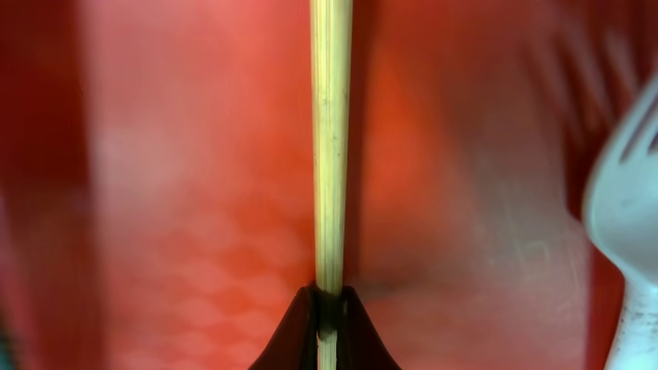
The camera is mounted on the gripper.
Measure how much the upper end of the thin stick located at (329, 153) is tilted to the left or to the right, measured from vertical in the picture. 1 degree right.
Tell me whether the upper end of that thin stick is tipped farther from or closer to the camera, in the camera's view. Closer.
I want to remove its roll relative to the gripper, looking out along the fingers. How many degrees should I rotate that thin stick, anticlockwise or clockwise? 0 degrees.
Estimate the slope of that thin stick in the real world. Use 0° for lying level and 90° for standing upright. 2 degrees.
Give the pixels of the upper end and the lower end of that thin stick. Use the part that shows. (331, 0) and (328, 295)
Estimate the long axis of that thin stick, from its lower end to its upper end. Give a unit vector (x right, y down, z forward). [0.01, -0.88, -0.47]
